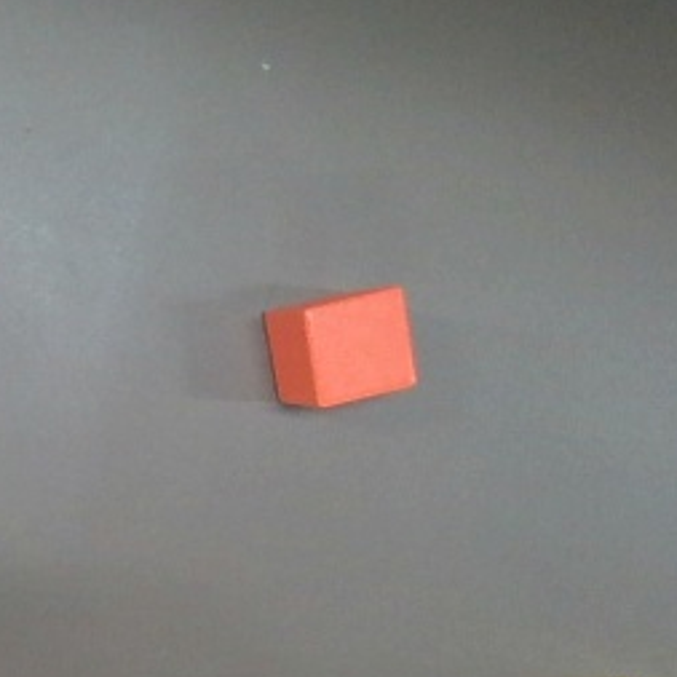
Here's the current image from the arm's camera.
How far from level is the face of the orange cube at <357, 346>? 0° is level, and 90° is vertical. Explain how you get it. Normal (right, down, forward): (0.43, 0.03, -0.90)
Up: (0.43, 0.01, -0.90)
Result: 1 deg
